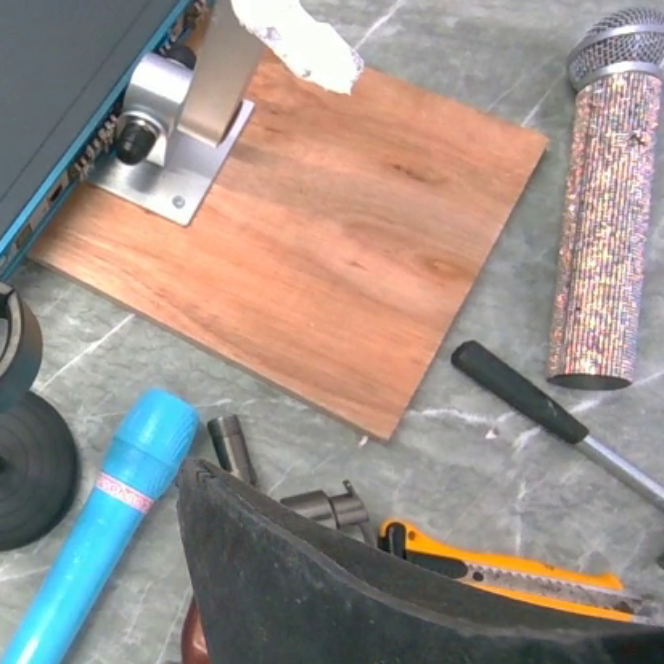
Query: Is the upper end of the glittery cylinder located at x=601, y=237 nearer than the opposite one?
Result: no
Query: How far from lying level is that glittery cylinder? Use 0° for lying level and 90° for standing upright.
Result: 0°
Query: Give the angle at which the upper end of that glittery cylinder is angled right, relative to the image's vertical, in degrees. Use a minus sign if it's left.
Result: 4
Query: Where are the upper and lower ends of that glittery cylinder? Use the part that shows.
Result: x=612, y=75 and x=591, y=388
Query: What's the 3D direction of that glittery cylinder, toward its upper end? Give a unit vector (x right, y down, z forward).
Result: [0.09, -0.95, 0.29]
